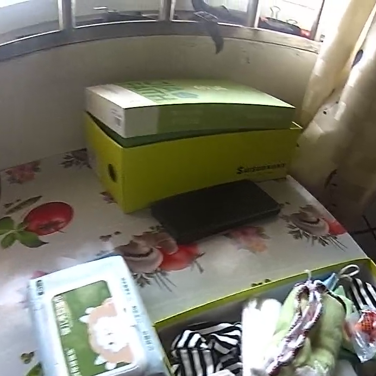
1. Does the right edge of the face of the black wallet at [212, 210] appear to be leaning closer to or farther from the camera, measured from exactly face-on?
farther from the camera
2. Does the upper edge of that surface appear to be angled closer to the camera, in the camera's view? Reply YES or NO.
NO
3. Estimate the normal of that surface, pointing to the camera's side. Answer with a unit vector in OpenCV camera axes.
(0.09, -0.81, -0.58)
